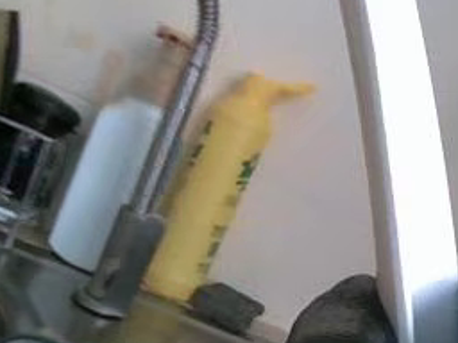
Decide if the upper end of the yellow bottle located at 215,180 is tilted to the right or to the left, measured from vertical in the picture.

to the right

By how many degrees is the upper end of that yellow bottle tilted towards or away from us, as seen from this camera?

towards us by 3 deg

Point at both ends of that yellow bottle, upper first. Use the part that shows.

267,63 and 164,297

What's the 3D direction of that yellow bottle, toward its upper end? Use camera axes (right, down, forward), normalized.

(0.40, -0.91, -0.04)

